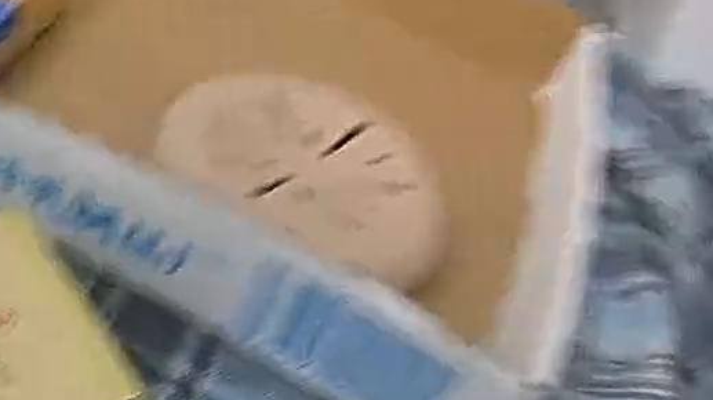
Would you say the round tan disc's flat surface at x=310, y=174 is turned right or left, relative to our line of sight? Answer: Right
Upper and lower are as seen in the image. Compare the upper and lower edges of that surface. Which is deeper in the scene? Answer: The upper edge
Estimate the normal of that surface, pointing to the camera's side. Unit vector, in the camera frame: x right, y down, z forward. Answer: [0.32, -0.72, -0.61]
